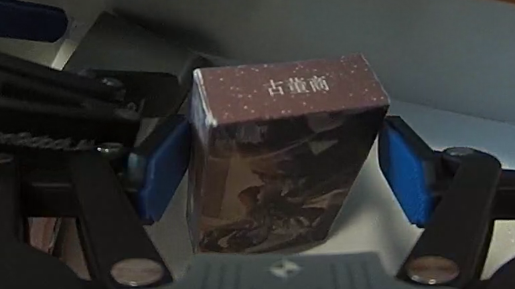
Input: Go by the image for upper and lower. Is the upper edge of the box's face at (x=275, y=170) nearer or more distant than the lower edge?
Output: nearer
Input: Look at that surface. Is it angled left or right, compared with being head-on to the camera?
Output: right
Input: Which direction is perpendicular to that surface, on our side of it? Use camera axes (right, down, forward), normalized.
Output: (0.24, 0.73, -0.64)
